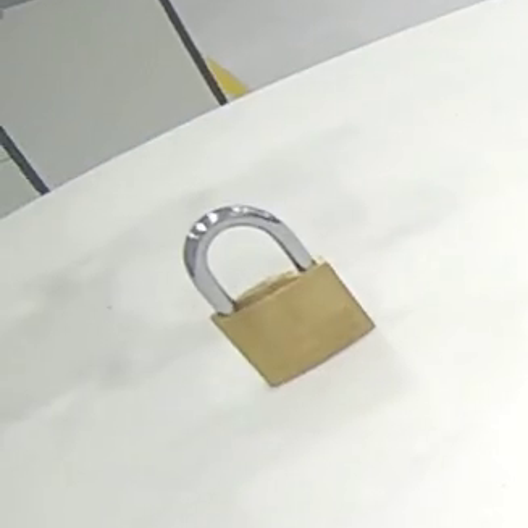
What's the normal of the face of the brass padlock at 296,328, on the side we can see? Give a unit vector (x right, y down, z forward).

[0.09, 0.32, -0.94]

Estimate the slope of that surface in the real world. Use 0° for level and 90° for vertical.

84 degrees

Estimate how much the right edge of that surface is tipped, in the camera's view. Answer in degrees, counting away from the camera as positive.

7

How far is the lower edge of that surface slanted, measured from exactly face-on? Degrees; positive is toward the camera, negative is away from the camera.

-22

